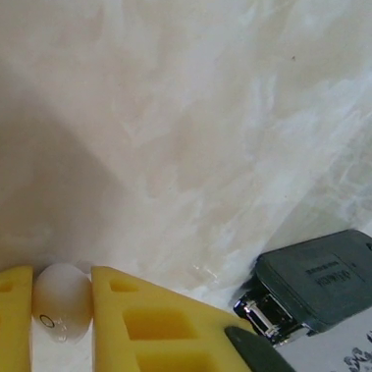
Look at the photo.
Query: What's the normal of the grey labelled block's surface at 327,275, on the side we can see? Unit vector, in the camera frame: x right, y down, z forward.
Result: (0.58, -0.68, -0.44)
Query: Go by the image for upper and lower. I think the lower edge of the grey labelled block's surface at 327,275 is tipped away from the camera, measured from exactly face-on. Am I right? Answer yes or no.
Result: no
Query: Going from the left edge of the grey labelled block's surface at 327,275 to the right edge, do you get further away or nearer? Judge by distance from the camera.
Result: further away
